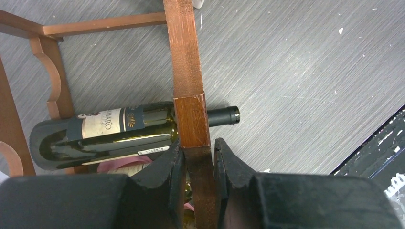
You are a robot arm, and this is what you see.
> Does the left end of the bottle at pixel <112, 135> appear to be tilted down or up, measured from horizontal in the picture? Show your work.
Ends: left <30, 152>; right <176, 122>
Result: Down.
